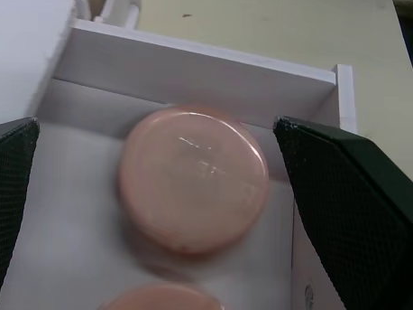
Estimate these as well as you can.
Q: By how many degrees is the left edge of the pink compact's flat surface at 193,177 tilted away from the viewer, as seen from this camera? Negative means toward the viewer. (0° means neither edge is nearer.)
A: -7
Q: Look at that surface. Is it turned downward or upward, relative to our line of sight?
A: Up.
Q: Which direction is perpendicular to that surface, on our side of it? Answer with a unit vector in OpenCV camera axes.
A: x=0.14, y=-0.40, z=-0.91
